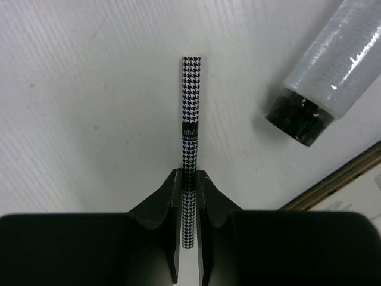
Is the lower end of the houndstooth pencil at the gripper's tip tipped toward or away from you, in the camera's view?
Away

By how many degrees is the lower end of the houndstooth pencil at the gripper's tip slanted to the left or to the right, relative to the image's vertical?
Left by 1°

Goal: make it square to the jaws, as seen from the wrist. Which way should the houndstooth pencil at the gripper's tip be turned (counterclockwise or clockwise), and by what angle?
Turn it CCW by 2°

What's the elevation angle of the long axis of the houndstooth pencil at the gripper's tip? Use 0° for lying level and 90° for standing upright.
3°

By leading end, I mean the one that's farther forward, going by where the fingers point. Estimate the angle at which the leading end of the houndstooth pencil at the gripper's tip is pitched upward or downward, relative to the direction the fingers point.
Up by 63°

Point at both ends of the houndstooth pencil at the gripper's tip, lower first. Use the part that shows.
(187, 248) and (191, 56)

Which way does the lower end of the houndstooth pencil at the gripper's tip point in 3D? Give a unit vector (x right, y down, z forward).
(-0.02, 0.93, 0.37)

